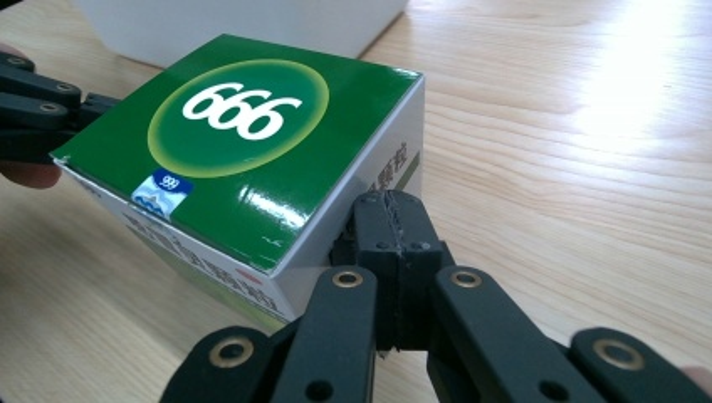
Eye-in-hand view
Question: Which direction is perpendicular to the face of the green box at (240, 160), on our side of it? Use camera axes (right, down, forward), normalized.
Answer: [-0.08, -0.58, -0.81]

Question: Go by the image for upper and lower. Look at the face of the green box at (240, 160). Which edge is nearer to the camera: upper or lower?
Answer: Lower

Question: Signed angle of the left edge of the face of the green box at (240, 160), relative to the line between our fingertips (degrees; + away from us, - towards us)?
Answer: 5

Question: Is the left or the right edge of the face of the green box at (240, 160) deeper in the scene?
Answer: Left

